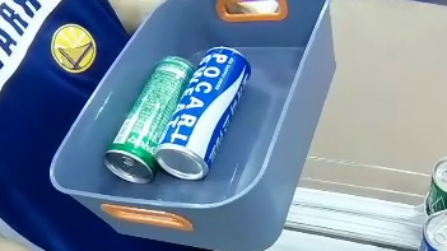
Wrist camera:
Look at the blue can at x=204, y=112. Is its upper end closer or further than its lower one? further
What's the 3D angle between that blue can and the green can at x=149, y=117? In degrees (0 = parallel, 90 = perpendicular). 2 degrees
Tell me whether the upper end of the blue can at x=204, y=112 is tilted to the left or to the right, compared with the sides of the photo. to the right
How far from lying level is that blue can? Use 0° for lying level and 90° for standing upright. 1 degree
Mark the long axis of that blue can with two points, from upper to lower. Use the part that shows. x=234, y=49 and x=175, y=176
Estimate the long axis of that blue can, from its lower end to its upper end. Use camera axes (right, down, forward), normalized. [0.32, -0.78, 0.54]
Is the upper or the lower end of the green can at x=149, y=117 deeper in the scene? the upper end
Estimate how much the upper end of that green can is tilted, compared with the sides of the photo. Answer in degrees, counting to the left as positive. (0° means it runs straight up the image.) -25
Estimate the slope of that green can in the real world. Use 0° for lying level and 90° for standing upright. 1 degree
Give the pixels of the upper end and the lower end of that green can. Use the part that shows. x=179, y=57 and x=122, y=178
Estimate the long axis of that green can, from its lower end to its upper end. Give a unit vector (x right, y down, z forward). [0.29, -0.78, 0.56]
